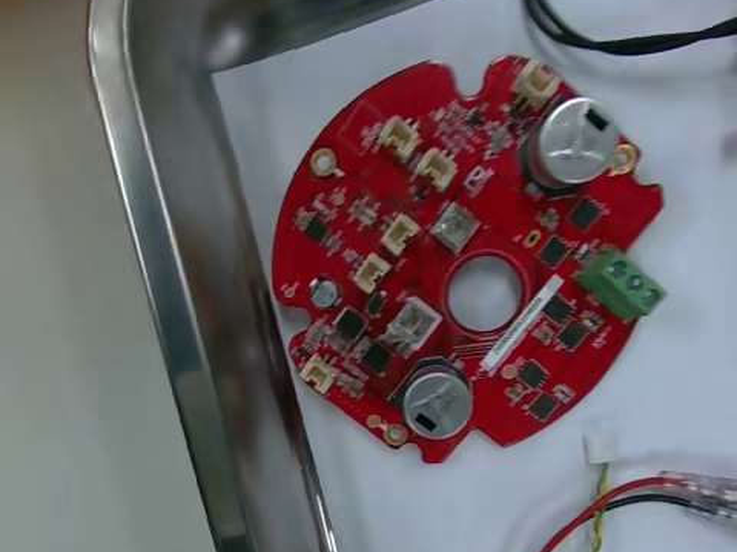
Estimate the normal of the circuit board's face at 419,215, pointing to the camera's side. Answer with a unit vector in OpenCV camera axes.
x=-0.04, y=0.03, z=-1.00
